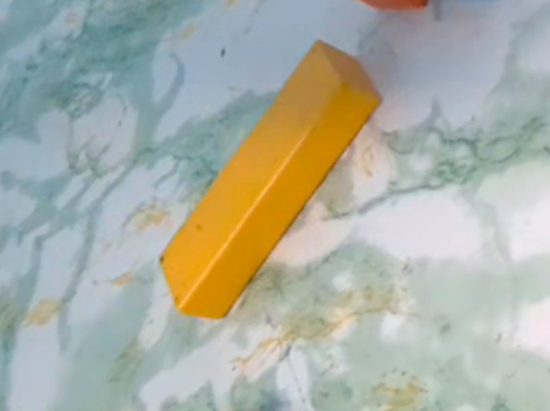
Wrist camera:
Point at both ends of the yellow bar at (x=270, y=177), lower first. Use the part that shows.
(x=177, y=309) and (x=354, y=58)
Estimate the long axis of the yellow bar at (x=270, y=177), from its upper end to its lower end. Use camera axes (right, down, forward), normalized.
x=-0.49, y=0.78, z=0.39
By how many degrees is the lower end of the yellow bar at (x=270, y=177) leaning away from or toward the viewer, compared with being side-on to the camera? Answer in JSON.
{"direction": "away", "degrees": 22}
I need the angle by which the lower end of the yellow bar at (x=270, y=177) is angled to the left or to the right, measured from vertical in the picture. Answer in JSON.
{"direction": "left", "degrees": 35}
